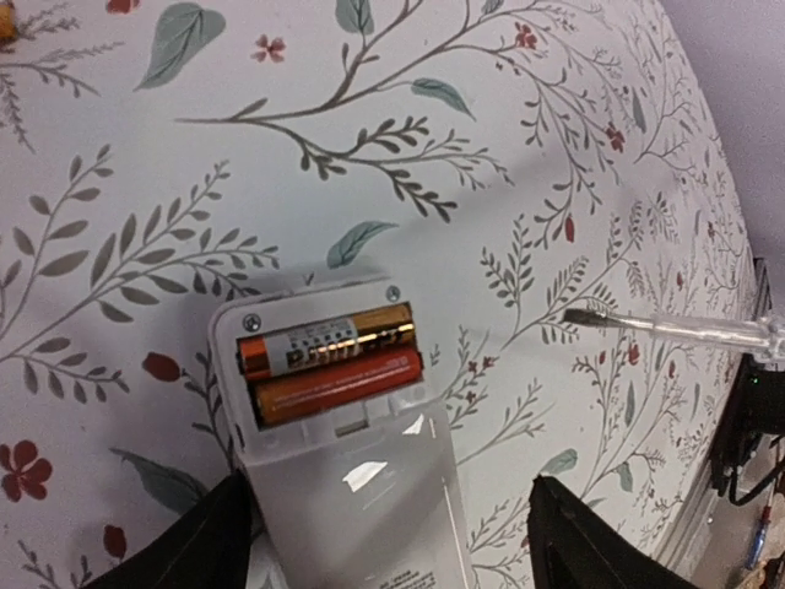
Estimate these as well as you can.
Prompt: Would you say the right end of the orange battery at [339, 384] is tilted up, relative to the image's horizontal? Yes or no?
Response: Yes.

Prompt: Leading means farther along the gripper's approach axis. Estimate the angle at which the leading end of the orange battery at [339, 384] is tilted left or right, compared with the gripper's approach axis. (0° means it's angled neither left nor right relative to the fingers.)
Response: Right by 59 degrees.

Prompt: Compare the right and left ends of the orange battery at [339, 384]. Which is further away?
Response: Right.

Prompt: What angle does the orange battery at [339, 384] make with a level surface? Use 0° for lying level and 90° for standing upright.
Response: 1 degree.

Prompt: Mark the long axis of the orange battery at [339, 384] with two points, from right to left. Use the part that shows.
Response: [420, 360] and [257, 407]

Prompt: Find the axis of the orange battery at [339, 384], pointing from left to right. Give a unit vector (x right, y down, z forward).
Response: x=0.86, y=-0.19, z=0.48

